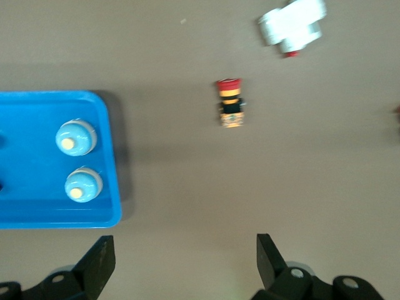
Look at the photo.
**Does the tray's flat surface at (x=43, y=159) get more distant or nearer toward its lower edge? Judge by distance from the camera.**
More distant

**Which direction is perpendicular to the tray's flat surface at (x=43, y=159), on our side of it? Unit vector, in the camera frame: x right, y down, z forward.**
[-0.02, 0.33, -0.94]

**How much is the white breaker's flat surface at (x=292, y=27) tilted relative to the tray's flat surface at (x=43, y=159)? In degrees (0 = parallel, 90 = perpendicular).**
1 degree

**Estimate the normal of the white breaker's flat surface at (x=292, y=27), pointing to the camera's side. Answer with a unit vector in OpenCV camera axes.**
[0.00, 0.32, -0.95]

